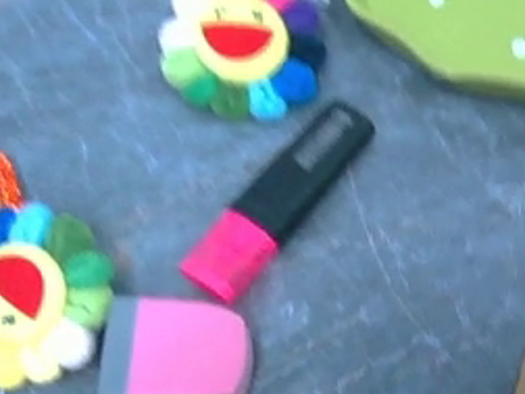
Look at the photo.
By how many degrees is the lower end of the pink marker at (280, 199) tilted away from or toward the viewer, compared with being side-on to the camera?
toward the viewer by 21°
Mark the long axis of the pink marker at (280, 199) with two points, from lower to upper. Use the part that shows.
(202, 288) and (358, 110)
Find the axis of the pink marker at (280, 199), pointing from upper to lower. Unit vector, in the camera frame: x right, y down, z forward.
[-0.62, 0.71, -0.34]
